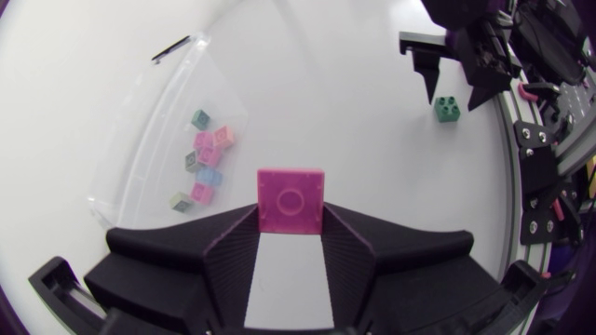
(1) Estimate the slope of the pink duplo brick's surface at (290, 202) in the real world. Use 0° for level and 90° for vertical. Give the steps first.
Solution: Normal (right, down, forward): (0.01, 0.11, -0.99)
Up: (-0.34, -0.35, -0.87)
Result: 34°.
